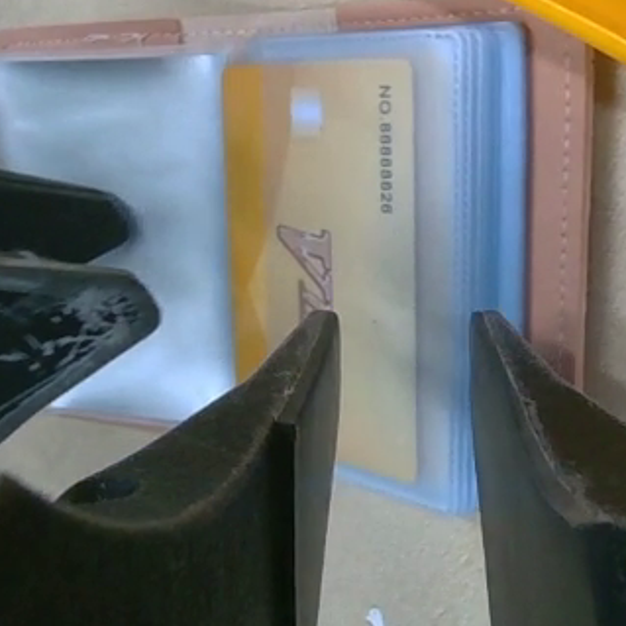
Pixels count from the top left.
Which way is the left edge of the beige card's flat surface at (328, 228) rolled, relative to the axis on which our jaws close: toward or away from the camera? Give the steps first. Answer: Normal (right, down, forward): (-0.67, 0.20, -0.71)
Line between the fingertips: (0.99, 0.00, -0.12)
Result: Away.
